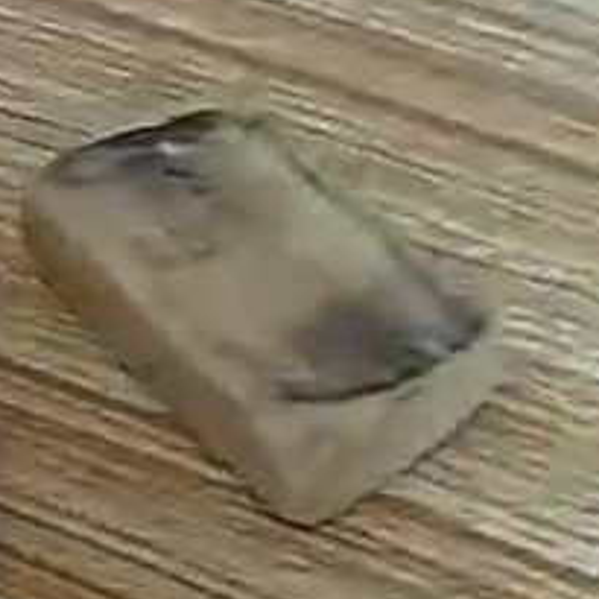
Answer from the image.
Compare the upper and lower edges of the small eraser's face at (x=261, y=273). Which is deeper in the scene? the upper edge
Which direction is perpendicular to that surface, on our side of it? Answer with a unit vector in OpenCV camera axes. (0.06, -0.66, -0.75)
